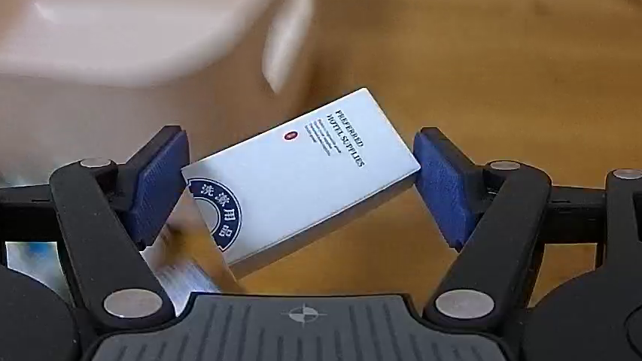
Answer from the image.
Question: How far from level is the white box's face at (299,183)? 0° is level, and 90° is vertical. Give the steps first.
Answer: Normal (right, down, forward): x=0.03, y=-0.32, z=-0.95
Up: x=-0.08, y=-0.62, z=-0.78
Result: 21°

